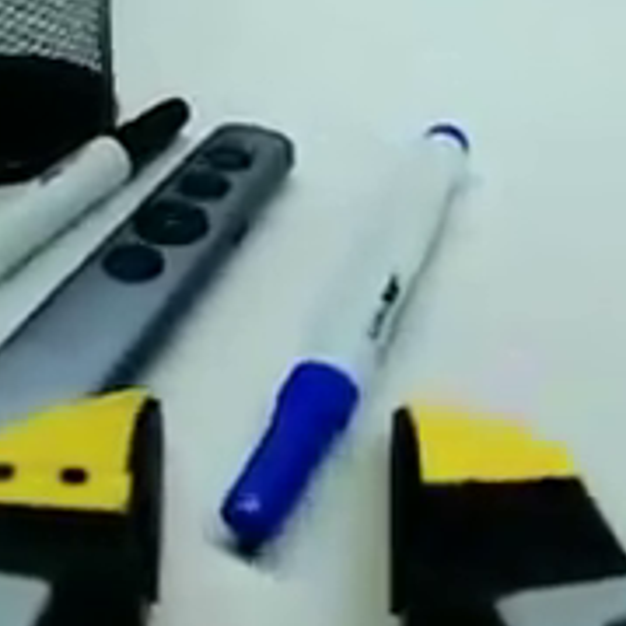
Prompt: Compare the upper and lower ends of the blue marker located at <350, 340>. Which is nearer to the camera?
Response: lower

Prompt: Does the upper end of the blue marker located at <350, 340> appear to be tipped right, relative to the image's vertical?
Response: yes

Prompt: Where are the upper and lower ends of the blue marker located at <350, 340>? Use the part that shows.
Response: <450, 126> and <238, 546>

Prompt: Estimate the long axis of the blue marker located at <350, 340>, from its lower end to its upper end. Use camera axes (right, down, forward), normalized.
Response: [0.36, -0.63, 0.69]

